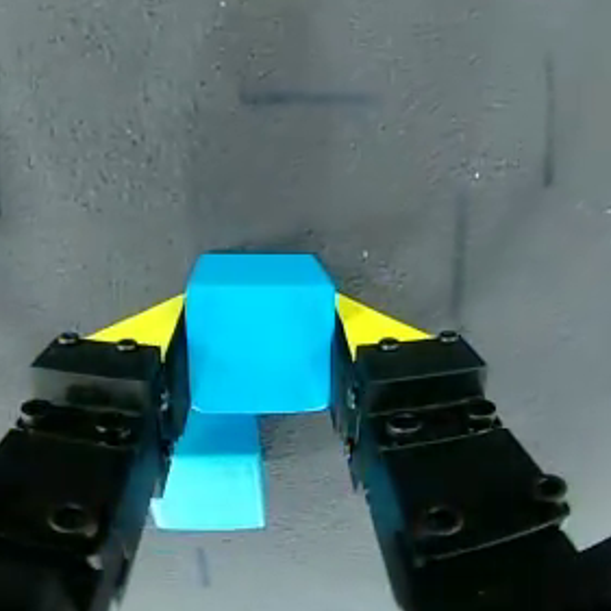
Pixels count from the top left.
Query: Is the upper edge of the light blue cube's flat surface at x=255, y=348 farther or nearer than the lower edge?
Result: Nearer
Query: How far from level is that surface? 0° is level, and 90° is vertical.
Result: 5°
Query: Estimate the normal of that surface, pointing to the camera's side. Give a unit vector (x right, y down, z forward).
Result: (0.13, 0.29, -0.95)
